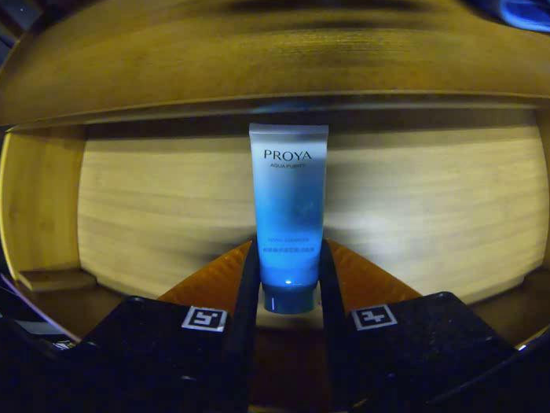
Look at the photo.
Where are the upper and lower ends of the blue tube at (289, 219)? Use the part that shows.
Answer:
(288, 123) and (290, 313)
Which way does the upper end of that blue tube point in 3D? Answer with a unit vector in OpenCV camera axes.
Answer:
[-0.02, -0.93, -0.38]
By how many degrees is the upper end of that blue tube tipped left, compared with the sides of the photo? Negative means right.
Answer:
1
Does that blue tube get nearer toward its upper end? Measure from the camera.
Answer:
Yep.
